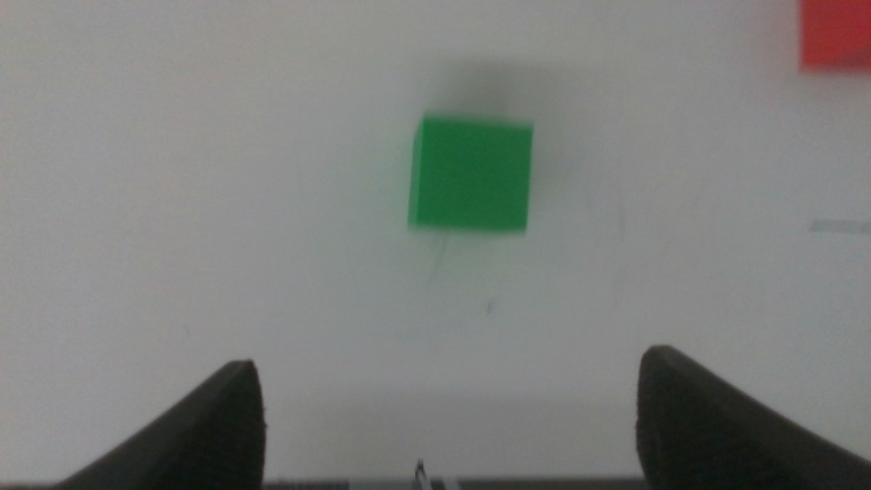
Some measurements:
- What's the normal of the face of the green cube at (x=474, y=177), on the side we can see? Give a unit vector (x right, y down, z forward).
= (0.11, -0.01, -0.99)
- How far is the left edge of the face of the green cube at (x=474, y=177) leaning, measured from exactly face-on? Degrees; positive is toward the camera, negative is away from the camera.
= 10
